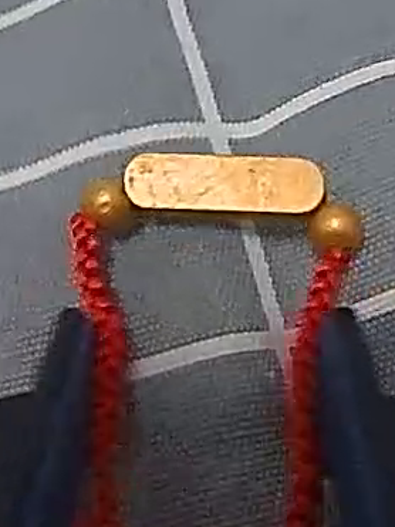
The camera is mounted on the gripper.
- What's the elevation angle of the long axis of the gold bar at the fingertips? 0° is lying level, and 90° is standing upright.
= 3°
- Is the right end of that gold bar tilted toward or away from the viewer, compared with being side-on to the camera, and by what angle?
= 3° toward
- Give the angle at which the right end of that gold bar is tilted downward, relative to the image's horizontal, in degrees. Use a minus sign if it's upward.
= 2
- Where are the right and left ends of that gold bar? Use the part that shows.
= (324, 188) and (124, 180)
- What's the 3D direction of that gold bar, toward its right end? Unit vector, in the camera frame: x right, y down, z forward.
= x=1.00, y=0.05, z=-0.08
